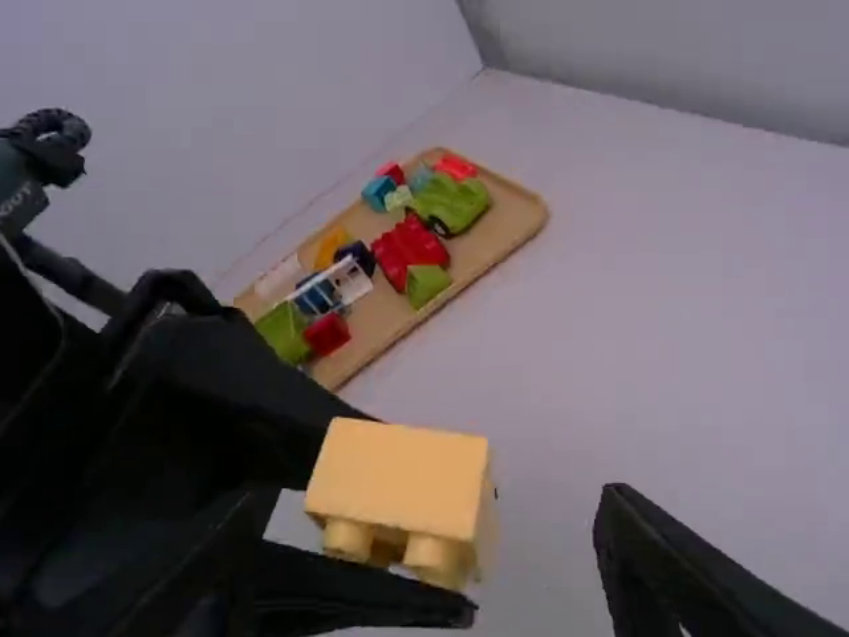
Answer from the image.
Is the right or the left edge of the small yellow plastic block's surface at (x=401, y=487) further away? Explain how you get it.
Normal (right, down, forward): x=-0.12, y=-0.61, z=-0.78
Result: left
